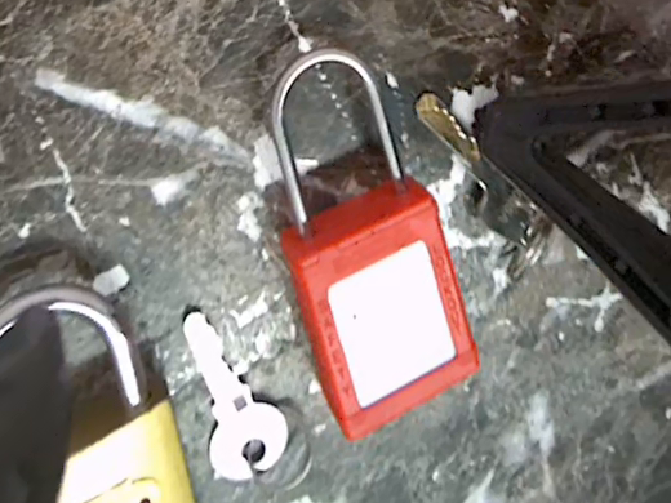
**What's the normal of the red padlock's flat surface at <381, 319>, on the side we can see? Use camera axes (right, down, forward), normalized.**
[0.28, 0.33, -0.90]

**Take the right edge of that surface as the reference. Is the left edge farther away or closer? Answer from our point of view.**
closer

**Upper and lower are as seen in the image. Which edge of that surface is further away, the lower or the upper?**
lower

